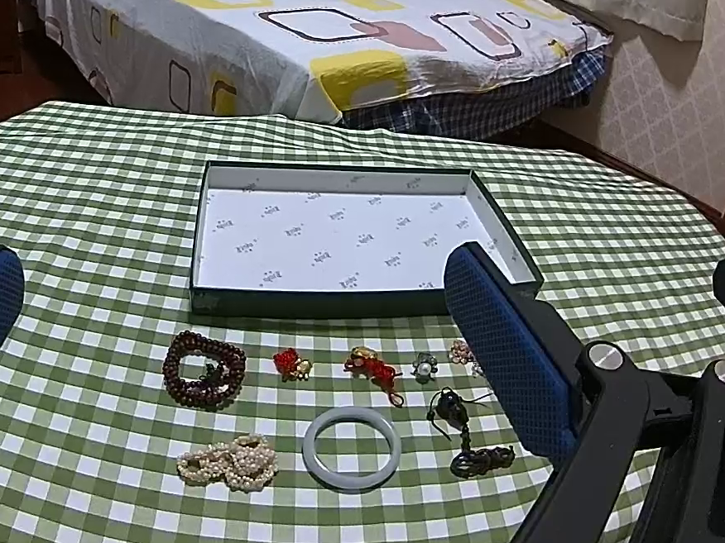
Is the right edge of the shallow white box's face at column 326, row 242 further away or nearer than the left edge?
further away
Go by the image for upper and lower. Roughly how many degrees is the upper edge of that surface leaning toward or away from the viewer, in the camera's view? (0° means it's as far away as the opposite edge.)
51 deg away from the viewer
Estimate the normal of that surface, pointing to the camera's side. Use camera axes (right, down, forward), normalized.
(0.19, -0.73, -0.66)
